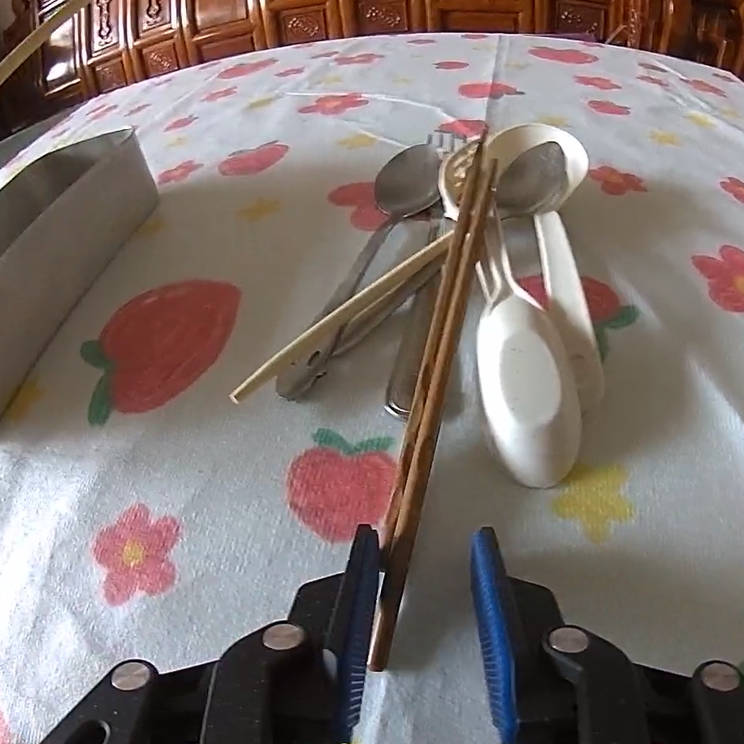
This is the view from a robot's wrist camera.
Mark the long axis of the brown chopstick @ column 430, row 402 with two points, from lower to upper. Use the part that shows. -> column 370, row 670 and column 489, row 135
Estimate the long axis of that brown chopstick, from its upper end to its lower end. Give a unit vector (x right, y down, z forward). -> x=-0.25, y=0.82, z=-0.52
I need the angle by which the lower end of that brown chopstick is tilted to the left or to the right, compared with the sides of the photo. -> to the left by 13°
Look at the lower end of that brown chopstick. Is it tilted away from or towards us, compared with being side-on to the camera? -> towards us
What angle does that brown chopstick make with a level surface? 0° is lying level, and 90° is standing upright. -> 6°
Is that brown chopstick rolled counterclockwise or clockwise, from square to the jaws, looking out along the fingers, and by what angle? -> clockwise by 15°
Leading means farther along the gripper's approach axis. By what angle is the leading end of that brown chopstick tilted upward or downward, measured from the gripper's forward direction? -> upward by 47°
